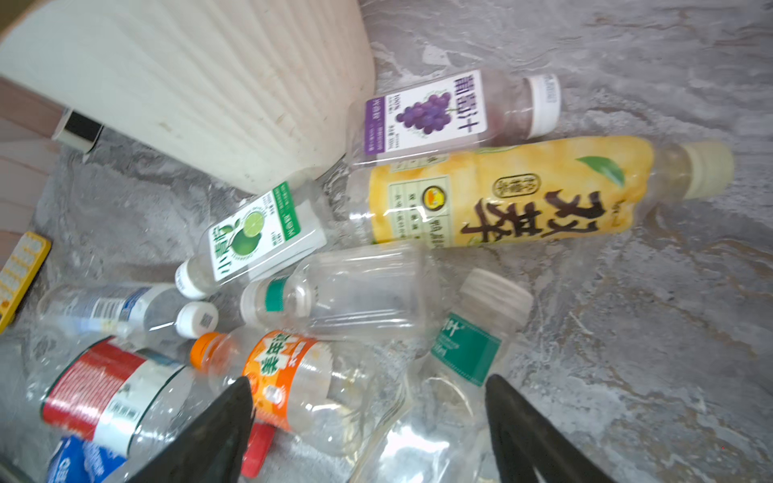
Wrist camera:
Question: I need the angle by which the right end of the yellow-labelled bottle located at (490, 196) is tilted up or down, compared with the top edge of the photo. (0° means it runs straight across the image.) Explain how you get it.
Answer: Ends: right (733, 171); left (347, 210)
Result: 6° up

